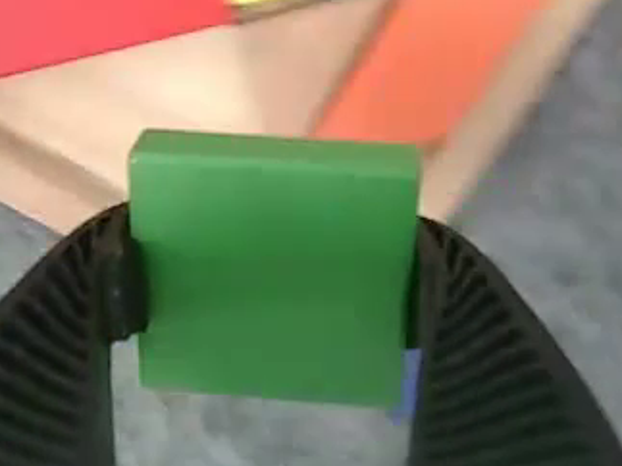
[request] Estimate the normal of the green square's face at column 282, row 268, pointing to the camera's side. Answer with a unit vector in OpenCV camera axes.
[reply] x=-0.07, y=0.48, z=-0.87
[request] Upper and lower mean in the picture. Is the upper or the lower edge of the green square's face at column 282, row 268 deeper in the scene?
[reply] Lower.
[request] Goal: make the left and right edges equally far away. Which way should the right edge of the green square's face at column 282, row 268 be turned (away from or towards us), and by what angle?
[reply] Turn it away from us by 7 degrees.
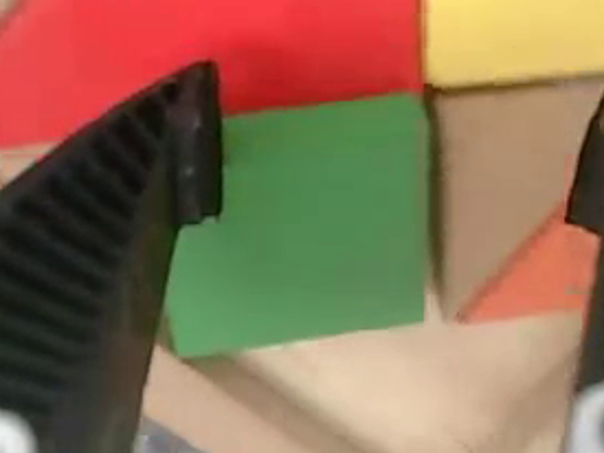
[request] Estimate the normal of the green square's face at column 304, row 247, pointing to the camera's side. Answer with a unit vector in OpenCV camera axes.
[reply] x=0.12, y=0.54, z=-0.84
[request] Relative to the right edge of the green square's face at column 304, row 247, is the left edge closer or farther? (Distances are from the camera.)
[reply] Closer.
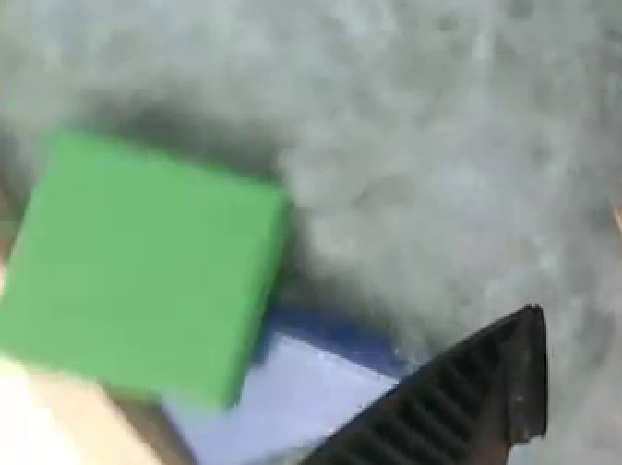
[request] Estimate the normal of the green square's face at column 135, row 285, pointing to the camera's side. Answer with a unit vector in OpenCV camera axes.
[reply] x=-0.17, y=0.12, z=-0.98
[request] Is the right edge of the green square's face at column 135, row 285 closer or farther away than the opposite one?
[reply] Closer.
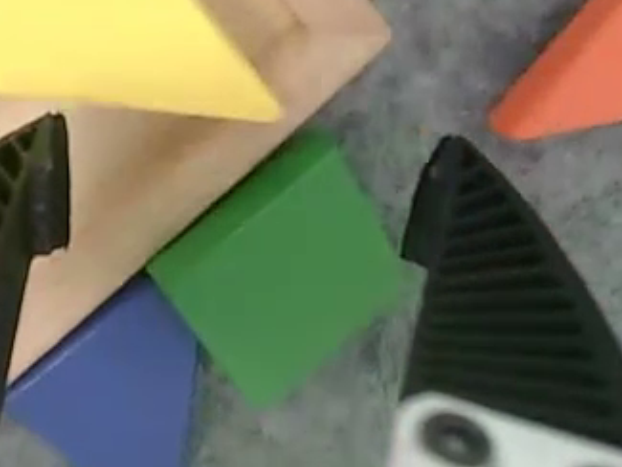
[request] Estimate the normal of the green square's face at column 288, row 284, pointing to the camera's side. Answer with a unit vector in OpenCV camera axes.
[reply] x=0.39, y=0.48, z=-0.79
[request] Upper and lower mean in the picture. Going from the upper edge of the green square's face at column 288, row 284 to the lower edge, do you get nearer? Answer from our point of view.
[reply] No.
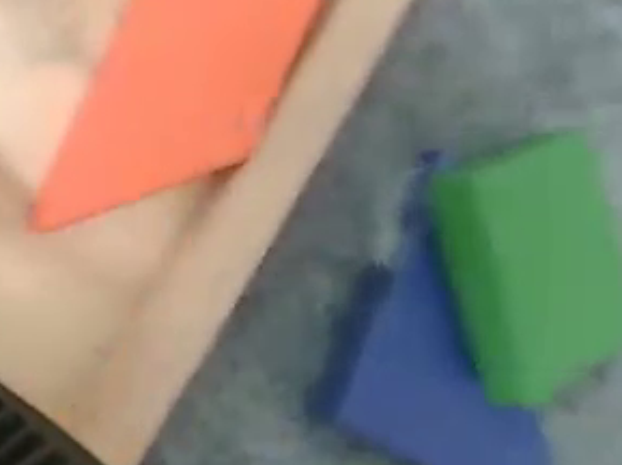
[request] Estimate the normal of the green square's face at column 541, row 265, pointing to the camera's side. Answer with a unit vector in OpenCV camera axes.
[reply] x=0.63, y=-0.01, z=-0.77
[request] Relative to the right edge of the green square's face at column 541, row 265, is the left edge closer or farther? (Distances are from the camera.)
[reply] Closer.
